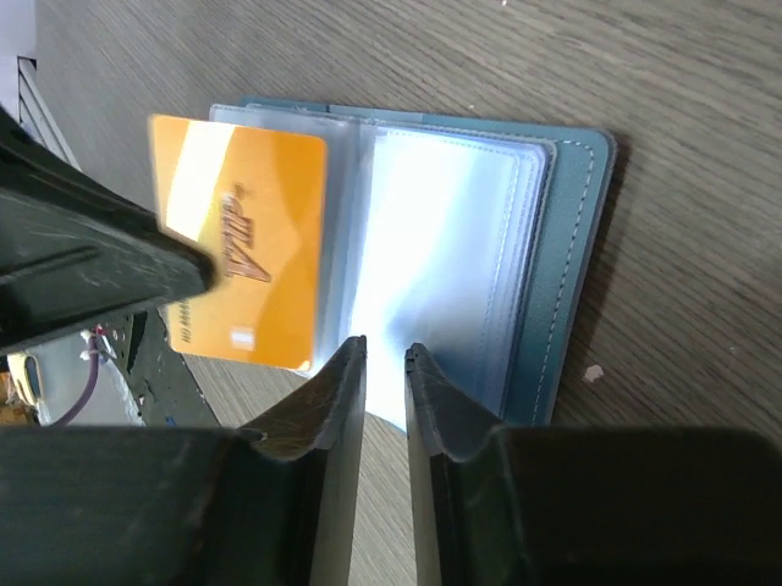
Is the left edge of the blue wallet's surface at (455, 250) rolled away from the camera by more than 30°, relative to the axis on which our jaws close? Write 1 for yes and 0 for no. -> 1
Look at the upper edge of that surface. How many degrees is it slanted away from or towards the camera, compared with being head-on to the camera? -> Towards the camera by 6°.
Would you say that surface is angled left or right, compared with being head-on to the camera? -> Left.
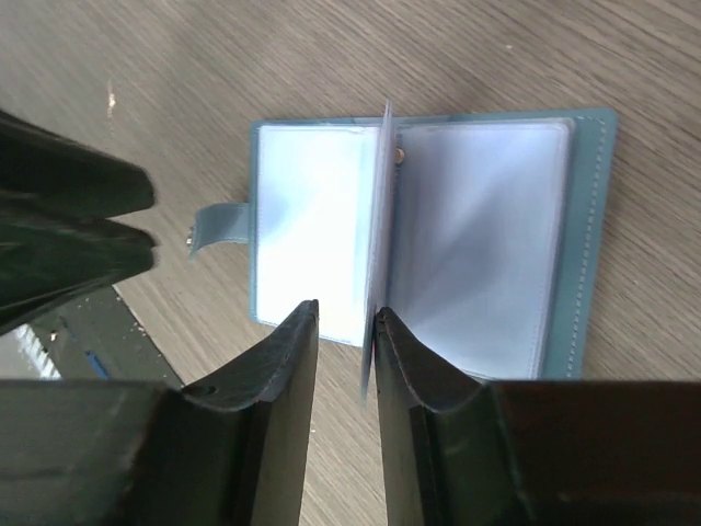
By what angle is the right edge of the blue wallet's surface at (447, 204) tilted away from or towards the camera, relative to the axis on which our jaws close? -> Towards the camera by 26°.
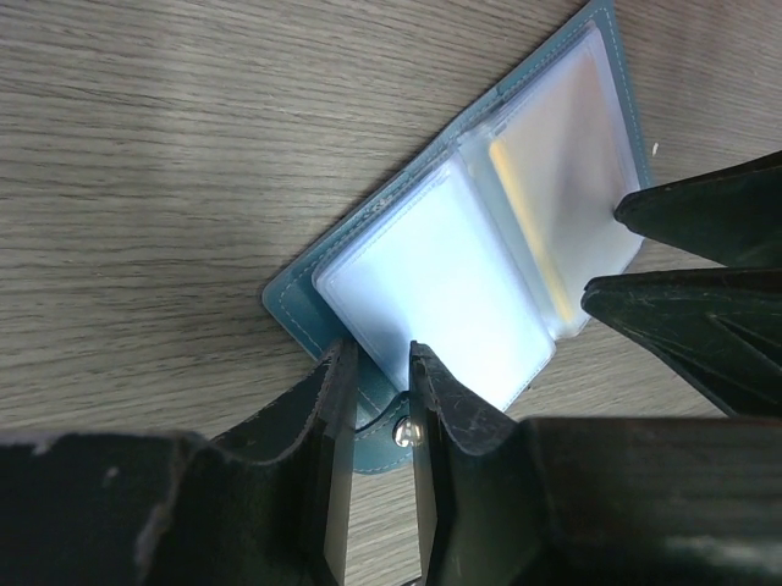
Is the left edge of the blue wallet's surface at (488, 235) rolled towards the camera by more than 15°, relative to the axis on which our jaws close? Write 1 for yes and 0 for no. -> 1
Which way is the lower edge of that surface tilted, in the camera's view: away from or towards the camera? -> Away from the camera.
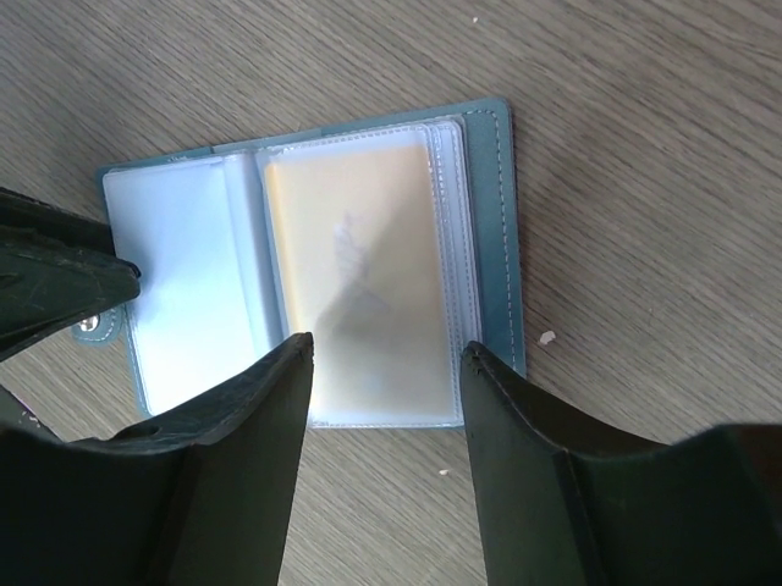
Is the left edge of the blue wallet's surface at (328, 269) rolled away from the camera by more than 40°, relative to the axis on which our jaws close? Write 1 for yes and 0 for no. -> 0
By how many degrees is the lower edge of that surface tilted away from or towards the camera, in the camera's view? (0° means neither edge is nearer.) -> Away from the camera by 12°.
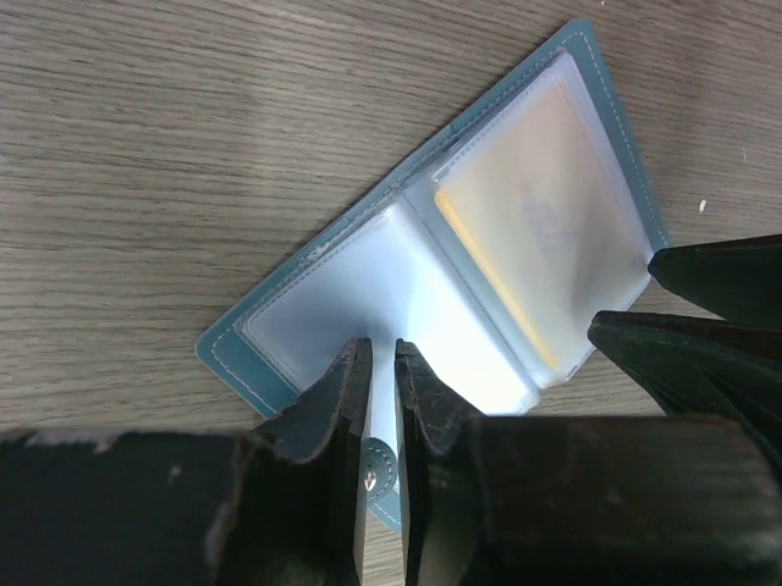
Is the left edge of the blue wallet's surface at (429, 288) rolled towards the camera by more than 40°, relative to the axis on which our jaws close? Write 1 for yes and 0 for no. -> 0
